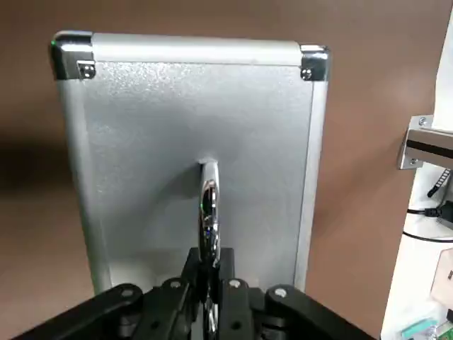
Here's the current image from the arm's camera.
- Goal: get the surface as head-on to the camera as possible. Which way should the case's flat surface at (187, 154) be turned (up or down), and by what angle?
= turn it up by 12°
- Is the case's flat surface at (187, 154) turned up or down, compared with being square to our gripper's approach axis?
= down
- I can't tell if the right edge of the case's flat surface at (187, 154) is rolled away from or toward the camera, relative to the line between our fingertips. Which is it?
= away
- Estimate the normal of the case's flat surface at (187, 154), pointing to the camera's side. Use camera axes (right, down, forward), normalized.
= x=0.23, y=0.26, z=-0.94
